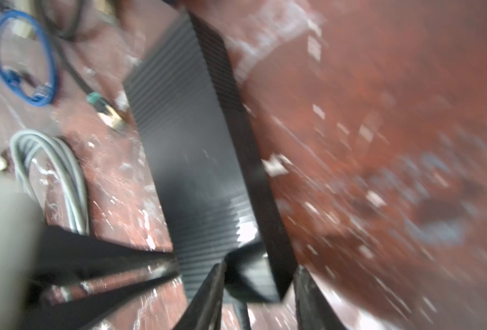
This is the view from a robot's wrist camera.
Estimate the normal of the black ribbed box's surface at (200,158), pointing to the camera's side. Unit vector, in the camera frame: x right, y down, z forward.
x=-0.51, y=0.10, z=-0.85
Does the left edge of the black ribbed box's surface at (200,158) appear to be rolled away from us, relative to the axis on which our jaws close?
yes
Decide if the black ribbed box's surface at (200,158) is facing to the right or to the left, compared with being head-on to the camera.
to the left
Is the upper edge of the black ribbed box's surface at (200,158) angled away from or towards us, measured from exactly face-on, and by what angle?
6 deg towards us
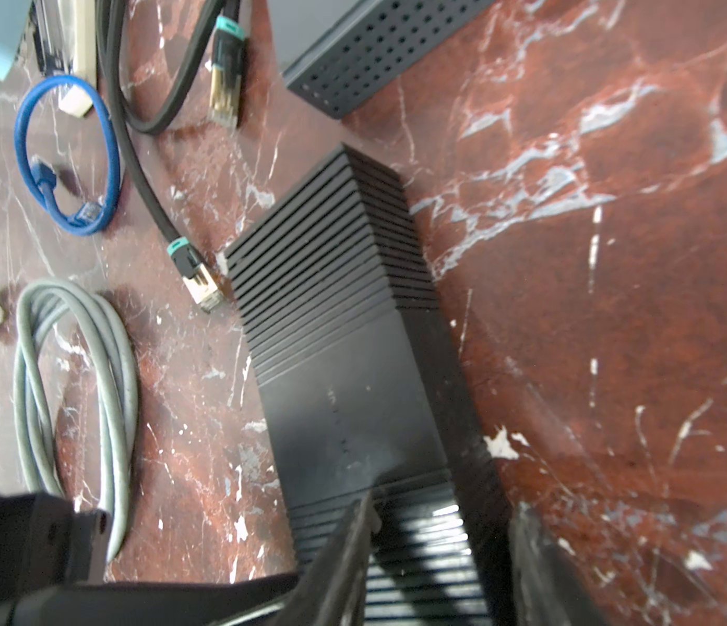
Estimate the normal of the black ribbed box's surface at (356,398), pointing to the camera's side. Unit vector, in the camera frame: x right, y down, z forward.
x=-0.63, y=-0.02, z=-0.77
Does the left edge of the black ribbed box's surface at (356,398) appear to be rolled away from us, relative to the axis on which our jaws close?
yes
